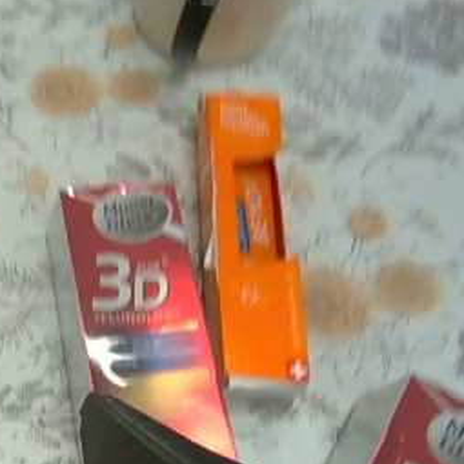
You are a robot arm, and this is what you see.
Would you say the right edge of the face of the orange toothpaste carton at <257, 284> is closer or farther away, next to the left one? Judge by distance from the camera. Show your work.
Normal (right, down, forward): [0.28, -0.52, -0.80]
Result: farther away
